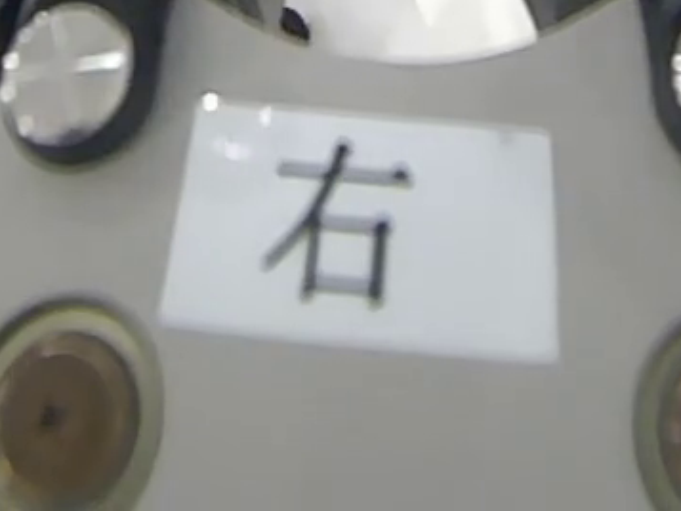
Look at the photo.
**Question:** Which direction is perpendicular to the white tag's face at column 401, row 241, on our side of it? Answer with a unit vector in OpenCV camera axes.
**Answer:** [-0.01, -0.27, -0.96]

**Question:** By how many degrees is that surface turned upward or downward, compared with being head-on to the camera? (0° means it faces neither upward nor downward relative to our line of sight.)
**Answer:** Up by 17 deg.

